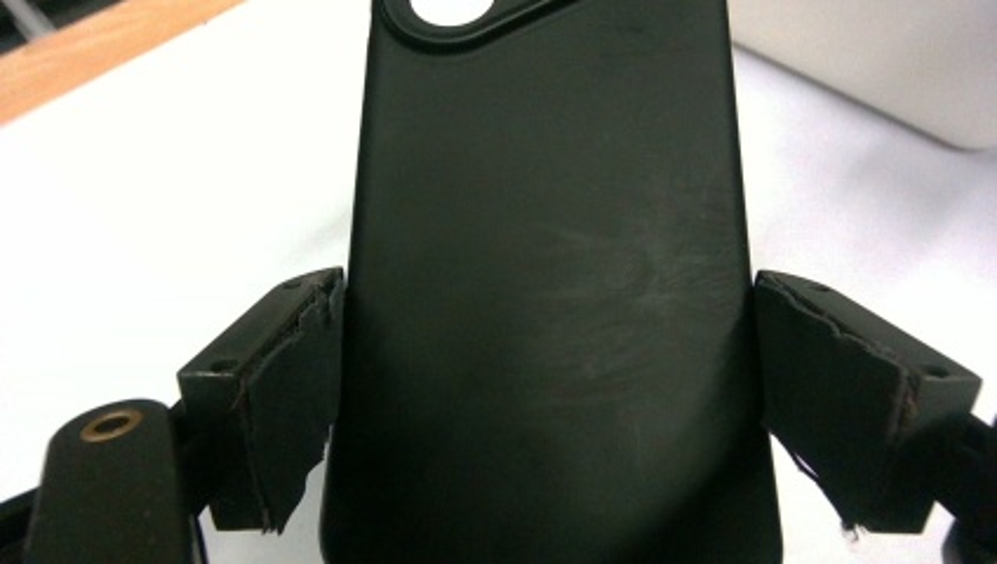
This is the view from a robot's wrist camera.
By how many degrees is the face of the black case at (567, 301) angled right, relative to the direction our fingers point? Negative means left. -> -3
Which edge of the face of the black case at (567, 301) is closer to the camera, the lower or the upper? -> the lower edge
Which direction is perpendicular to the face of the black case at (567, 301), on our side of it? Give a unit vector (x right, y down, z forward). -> [-0.05, -0.20, -0.98]
